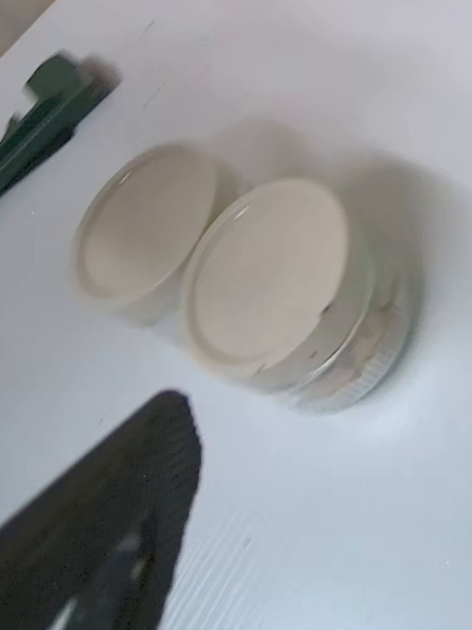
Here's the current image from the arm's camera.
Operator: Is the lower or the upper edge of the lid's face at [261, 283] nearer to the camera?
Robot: lower
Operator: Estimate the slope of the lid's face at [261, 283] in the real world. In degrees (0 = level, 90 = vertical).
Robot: 2 deg
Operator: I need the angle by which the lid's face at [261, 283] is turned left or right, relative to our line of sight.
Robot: 39 deg left
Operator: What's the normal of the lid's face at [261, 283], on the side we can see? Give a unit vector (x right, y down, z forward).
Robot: (-0.61, -0.35, -0.71)
